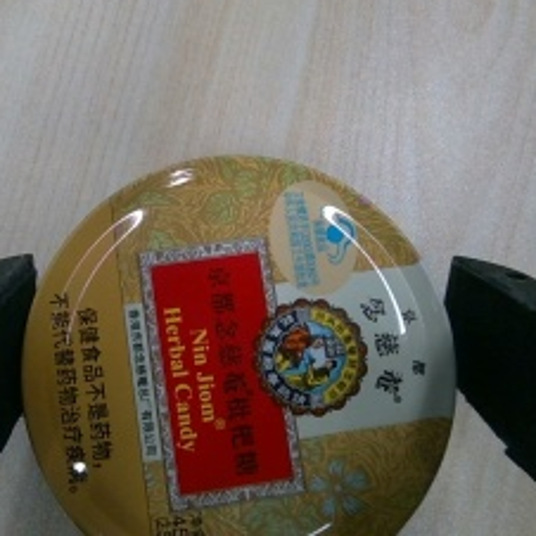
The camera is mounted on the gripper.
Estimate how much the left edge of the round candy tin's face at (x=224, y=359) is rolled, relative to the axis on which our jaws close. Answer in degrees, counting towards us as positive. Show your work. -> Normal (right, down, forward): [0.15, -0.11, -0.98]
Line between the fingertips: [0.99, 0.00, 0.14]
Result: 1
